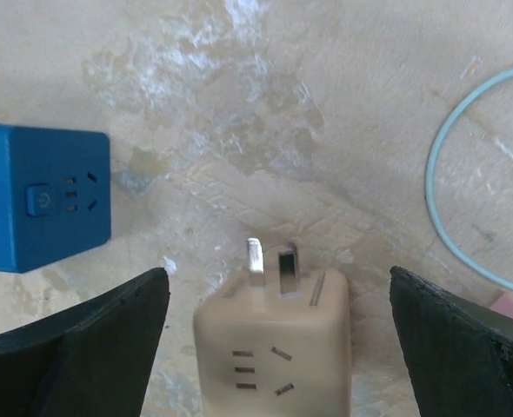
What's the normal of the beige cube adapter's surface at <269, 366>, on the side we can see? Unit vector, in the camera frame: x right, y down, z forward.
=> (-0.25, 0.14, -0.96)
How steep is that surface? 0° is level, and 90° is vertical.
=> 1 degree
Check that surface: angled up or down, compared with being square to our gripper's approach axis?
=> up
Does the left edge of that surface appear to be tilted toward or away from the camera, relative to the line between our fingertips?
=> away from the camera
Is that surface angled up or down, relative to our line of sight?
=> down
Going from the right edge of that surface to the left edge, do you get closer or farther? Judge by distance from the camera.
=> farther
